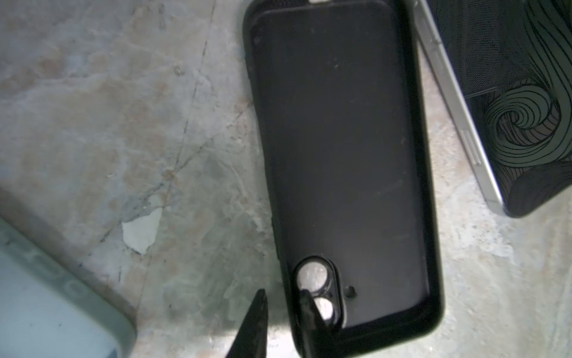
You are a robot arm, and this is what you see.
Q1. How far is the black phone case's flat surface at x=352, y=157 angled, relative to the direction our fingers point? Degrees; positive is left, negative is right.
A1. -5

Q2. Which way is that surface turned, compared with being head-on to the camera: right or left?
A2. Right.

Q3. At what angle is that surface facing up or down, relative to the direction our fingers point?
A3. 22 degrees up.

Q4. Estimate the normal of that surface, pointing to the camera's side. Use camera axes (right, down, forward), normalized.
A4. [0.12, 0.05, -0.99]

